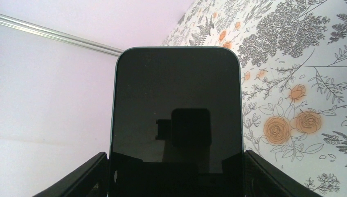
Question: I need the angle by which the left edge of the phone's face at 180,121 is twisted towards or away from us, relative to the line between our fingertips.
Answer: 1° towards

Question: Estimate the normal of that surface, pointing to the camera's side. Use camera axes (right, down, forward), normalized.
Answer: [-0.02, -0.14, -0.99]

